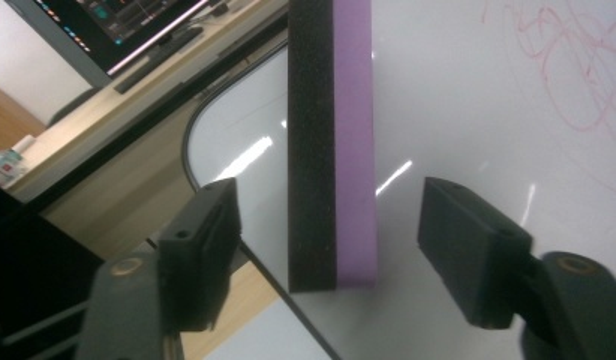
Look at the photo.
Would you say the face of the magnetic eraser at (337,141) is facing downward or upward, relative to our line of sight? up
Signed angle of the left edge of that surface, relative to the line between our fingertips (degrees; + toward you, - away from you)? -2
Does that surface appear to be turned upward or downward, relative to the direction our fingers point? up
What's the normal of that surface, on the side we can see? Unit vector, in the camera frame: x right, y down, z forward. [-0.01, -0.08, -1.00]
